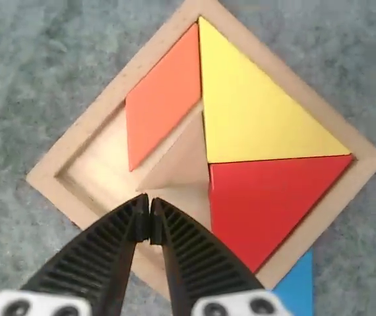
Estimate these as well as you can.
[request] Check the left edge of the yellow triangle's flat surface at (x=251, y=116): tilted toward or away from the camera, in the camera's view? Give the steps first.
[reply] Normal (right, down, forward): x=0.08, y=-0.02, z=-1.00
Result: toward
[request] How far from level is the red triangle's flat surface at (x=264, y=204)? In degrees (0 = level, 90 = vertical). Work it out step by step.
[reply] Normal (right, down, forward): x=0.09, y=0.00, z=-1.00
Up: x=0.09, y=-0.02, z=-1.00
Result: 1°
